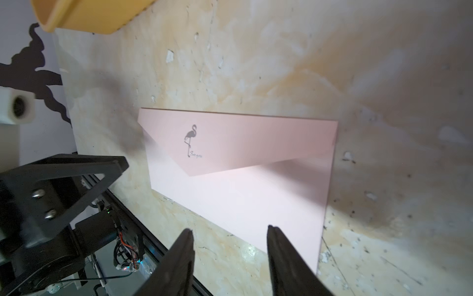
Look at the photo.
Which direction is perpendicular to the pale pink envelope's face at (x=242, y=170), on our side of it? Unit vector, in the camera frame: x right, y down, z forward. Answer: [-0.55, 0.24, -0.80]
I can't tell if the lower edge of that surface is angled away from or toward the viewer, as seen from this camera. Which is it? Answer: Away from the viewer
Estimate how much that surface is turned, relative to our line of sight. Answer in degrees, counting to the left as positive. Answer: 34
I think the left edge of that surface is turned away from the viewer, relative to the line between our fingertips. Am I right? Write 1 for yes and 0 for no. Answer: 1
